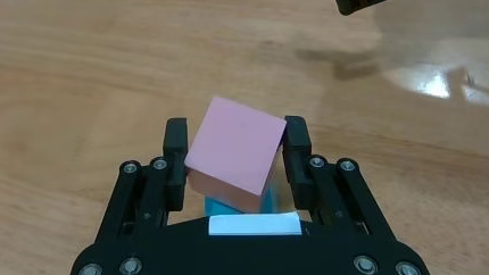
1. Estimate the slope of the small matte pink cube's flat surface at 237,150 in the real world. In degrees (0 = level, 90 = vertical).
11°
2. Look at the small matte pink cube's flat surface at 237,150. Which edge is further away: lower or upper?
upper
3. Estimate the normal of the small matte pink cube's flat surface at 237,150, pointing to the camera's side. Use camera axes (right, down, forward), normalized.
(0.05, -0.38, -0.92)
